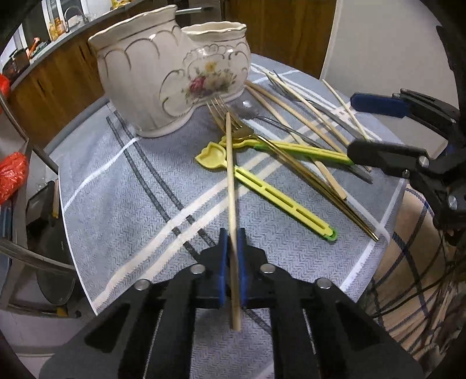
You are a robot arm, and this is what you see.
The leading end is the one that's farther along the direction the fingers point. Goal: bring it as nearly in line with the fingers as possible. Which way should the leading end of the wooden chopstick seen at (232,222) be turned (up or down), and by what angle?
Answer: turn it 48° down
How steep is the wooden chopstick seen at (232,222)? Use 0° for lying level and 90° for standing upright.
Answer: 1°
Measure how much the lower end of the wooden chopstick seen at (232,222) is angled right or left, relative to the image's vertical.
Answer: 2° right
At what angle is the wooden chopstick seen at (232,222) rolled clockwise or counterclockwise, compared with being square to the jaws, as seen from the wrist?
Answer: 3° counterclockwise
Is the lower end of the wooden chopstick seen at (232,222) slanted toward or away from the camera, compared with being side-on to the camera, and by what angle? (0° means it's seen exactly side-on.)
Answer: 25° toward the camera
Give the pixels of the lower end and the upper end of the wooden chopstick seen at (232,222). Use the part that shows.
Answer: (236,331) and (228,112)
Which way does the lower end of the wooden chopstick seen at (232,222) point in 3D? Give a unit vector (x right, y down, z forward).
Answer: [0.04, 0.89, -0.45]
